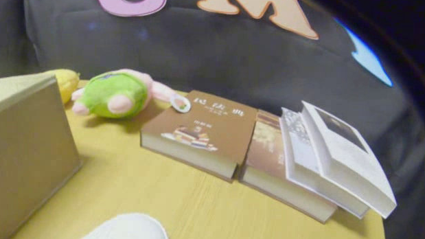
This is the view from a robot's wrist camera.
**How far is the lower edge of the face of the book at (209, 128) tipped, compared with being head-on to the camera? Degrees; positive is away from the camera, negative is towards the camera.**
-61

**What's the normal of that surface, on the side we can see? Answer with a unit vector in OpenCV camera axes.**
[0.18, -0.88, -0.43]

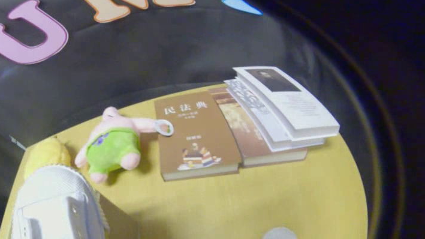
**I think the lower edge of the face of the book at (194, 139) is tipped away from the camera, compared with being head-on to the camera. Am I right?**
No.

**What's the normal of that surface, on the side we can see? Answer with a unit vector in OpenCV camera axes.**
[-0.09, -0.75, -0.66]

